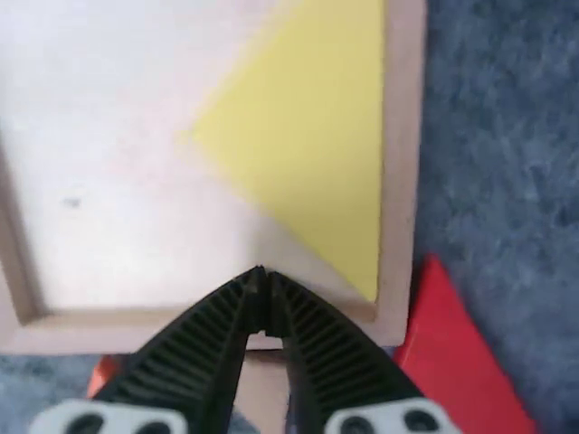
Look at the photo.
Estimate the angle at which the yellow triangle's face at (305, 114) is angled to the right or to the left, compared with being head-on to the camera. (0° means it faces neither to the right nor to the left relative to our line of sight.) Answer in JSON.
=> {"direction": "left", "degrees": 4}
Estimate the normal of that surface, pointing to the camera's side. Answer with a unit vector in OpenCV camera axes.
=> (-0.10, 0.31, -0.94)
